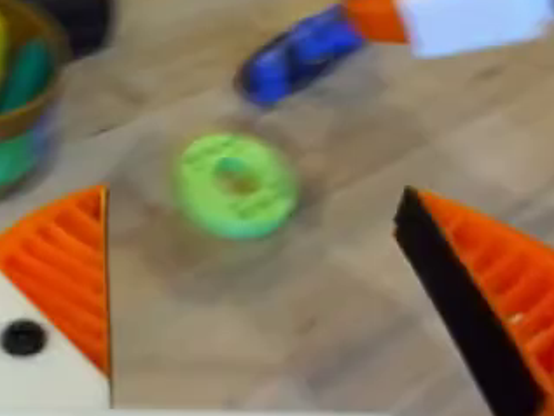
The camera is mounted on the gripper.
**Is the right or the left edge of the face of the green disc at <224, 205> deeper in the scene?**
right

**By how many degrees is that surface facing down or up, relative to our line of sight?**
37 deg up

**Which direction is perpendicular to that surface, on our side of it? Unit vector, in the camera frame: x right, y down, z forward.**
(0.34, -0.58, -0.74)

